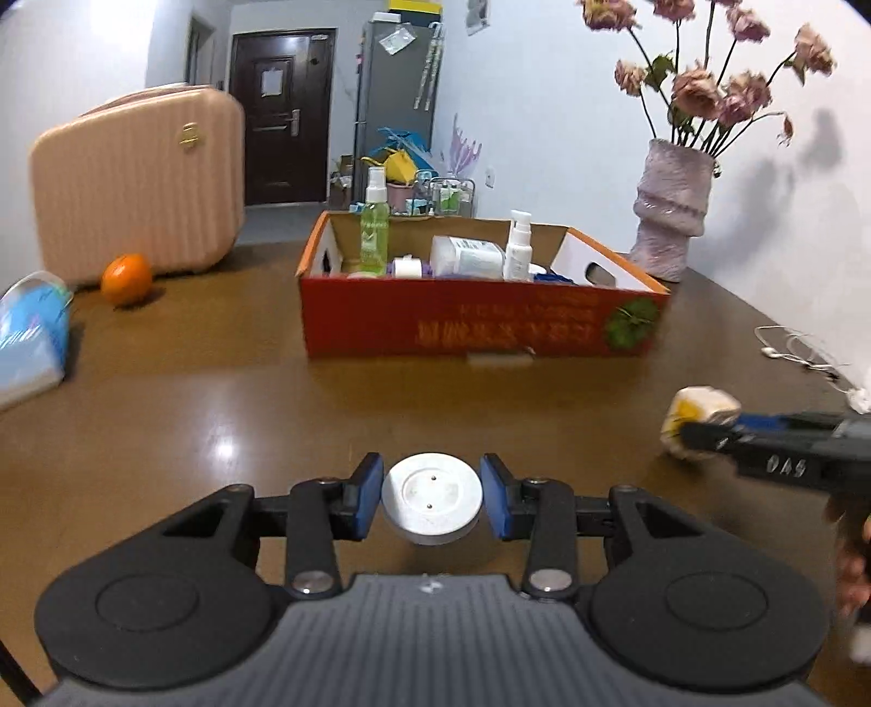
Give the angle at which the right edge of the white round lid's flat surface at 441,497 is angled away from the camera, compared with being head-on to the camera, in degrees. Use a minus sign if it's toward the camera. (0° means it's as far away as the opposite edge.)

3

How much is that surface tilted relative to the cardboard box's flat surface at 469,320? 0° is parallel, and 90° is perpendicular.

83°

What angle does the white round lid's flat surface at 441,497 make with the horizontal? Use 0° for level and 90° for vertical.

11°

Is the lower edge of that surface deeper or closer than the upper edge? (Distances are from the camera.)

closer

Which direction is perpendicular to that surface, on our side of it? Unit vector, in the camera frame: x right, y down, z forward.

x=0.04, y=-0.74, z=-0.68

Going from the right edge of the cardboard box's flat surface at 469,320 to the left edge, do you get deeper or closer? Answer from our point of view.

closer

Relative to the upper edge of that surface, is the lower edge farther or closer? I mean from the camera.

farther

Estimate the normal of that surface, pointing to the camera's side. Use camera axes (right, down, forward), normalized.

x=0.14, y=0.58, z=-0.81

